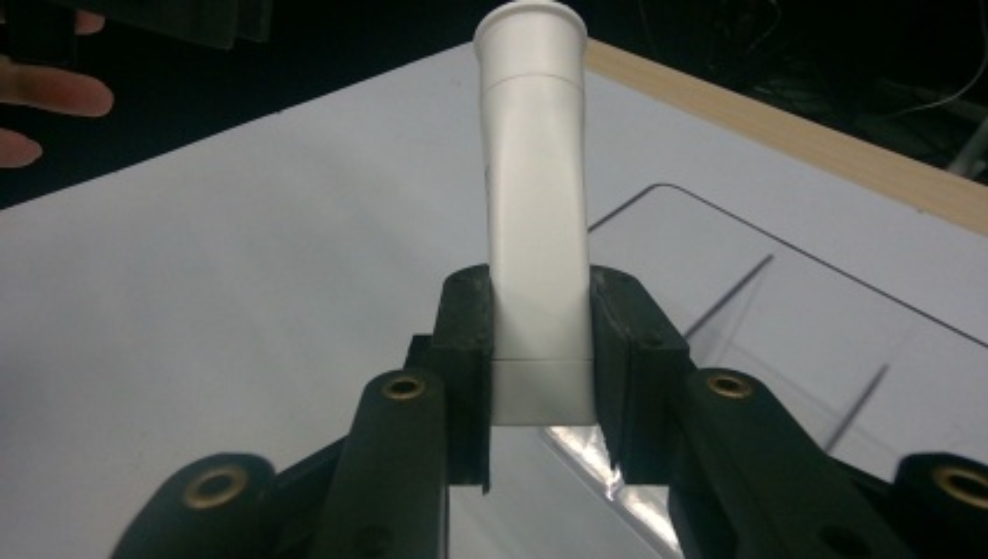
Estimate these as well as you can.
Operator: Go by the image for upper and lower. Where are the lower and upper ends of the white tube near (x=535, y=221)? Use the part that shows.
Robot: (x=544, y=423) and (x=526, y=2)
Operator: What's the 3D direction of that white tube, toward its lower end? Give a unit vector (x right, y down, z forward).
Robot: (0.03, 0.99, -0.15)
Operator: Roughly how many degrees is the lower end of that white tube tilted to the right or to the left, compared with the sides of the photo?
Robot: Right by 2°
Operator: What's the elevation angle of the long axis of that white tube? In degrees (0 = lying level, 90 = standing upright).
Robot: 35°
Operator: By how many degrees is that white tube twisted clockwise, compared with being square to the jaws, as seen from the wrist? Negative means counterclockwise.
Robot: -2
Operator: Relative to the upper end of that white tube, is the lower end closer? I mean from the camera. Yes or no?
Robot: Yes
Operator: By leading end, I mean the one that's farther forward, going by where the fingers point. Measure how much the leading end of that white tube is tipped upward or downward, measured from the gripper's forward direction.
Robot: Up by 63°
